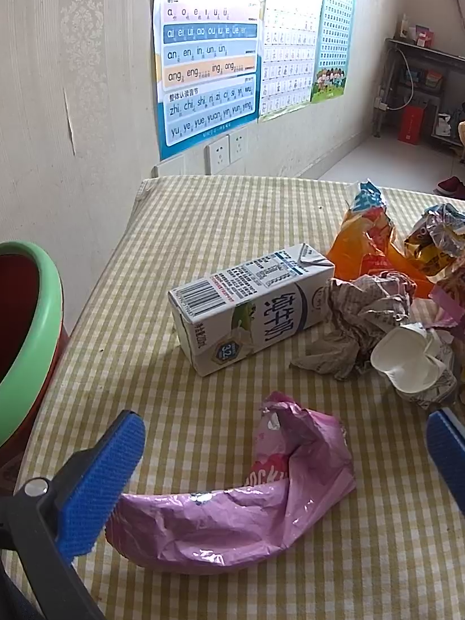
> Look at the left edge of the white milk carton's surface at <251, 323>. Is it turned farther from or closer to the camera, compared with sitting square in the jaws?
closer
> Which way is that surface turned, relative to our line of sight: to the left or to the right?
right
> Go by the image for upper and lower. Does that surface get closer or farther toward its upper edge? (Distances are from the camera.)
closer
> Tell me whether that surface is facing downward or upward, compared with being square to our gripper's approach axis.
down
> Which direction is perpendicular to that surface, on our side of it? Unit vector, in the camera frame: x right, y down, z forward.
x=0.47, y=0.56, z=-0.68
